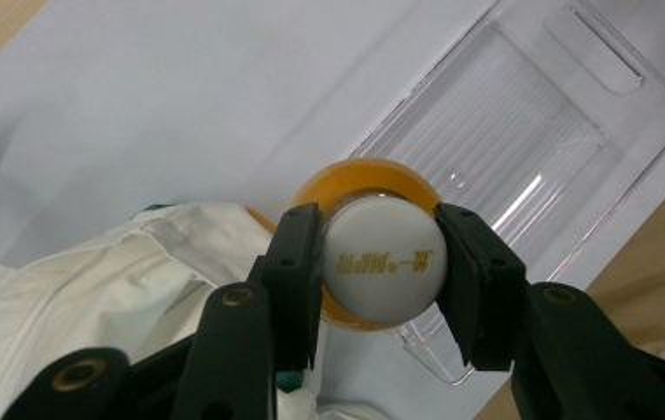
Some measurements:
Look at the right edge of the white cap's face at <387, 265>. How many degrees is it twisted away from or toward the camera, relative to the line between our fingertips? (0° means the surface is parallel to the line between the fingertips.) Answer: away from the camera by 1°
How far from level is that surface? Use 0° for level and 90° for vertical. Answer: 3°
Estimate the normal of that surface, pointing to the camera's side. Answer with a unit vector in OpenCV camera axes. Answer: [0.00, 0.03, -1.00]
